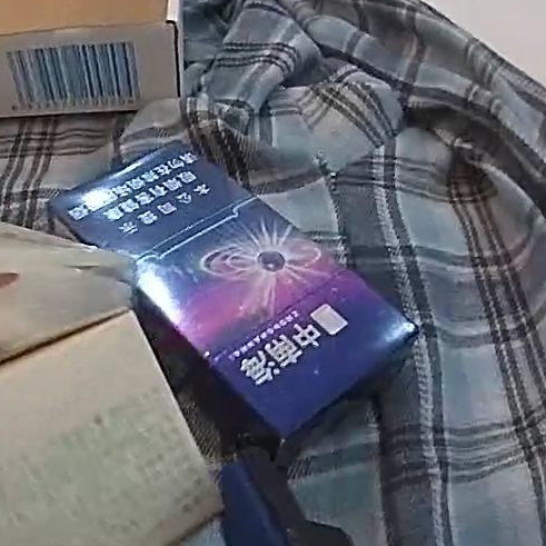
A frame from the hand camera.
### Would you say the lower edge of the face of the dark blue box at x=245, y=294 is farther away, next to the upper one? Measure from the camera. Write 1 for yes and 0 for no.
0

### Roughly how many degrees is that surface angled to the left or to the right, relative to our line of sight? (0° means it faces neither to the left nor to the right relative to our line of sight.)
8° right

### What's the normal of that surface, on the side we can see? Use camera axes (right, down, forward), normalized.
x=0.13, y=-0.68, z=-0.72

